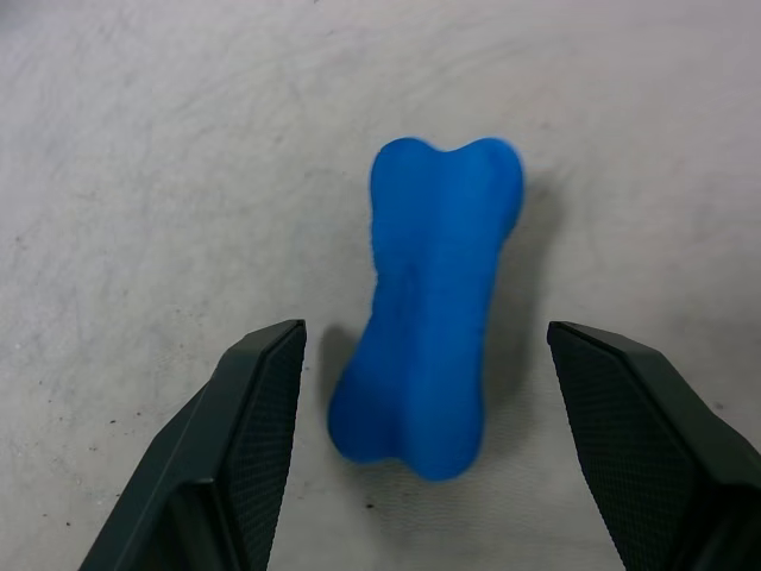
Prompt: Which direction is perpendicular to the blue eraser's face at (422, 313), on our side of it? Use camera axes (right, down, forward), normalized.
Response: [-0.44, -0.29, -0.85]

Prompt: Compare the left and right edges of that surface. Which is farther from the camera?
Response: left

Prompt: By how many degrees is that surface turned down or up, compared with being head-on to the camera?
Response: up by 15 degrees

